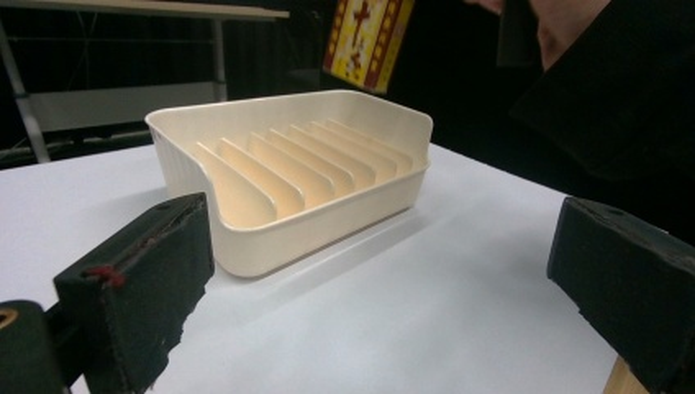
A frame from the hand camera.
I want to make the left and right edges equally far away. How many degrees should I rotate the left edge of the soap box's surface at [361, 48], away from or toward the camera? turn it toward the camera by 39 deg
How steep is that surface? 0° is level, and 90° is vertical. 82 deg
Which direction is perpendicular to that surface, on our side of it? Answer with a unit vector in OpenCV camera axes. (-0.65, 0.16, -0.74)
